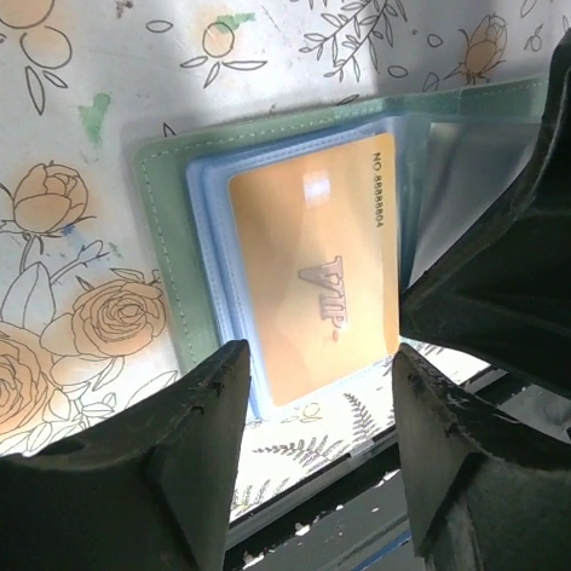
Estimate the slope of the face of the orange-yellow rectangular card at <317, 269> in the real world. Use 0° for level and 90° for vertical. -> 2°
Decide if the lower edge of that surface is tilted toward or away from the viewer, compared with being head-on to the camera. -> away from the viewer
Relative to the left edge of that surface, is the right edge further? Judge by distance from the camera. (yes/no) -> yes
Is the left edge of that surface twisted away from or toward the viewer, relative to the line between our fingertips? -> toward the viewer
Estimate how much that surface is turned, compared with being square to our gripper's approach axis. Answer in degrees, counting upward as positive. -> 21
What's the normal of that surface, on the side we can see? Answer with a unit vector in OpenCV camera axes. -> (0.41, 0.43, -0.81)
